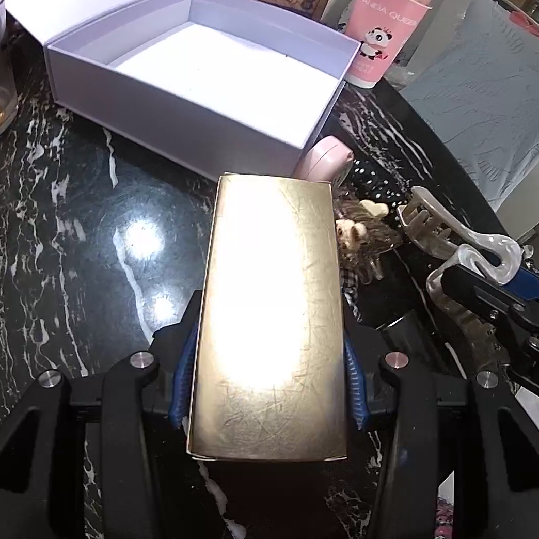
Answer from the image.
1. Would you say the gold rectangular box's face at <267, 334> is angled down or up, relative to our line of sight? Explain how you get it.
Normal (right, down, forward): (0.08, -0.40, -0.91)
Result: up
